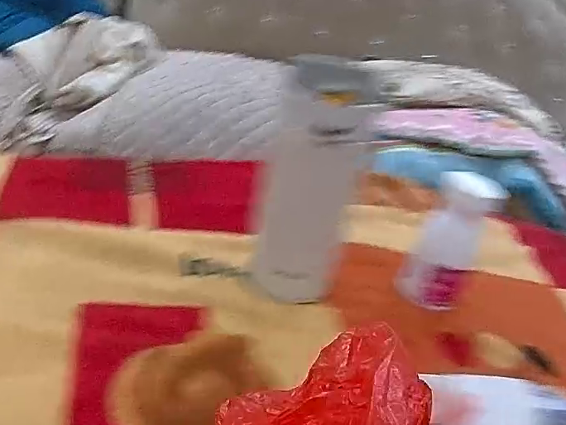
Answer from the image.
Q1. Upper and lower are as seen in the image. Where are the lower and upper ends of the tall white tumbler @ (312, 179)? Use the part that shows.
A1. (281, 301) and (345, 58)

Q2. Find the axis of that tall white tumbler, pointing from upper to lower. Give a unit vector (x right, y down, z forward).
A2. [-0.19, 0.85, 0.49]

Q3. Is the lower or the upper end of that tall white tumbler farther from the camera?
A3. lower

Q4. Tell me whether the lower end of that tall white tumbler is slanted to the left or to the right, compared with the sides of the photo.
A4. left

